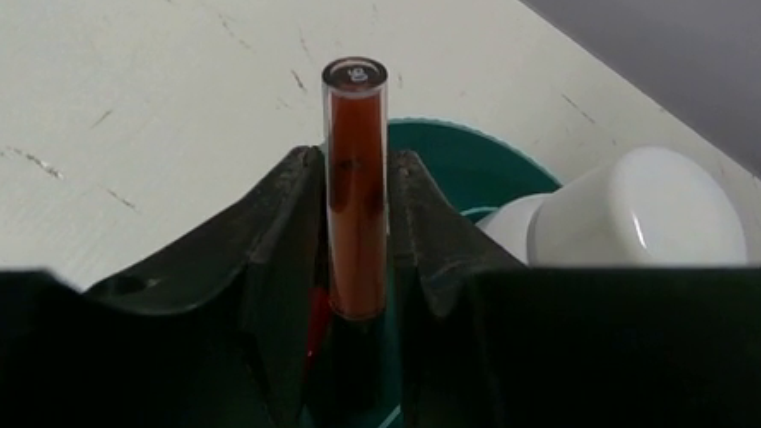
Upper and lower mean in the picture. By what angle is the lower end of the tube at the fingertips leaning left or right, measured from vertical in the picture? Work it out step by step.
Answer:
Ends: lower x=357, y=321; upper x=355, y=57
Result: 1° right.
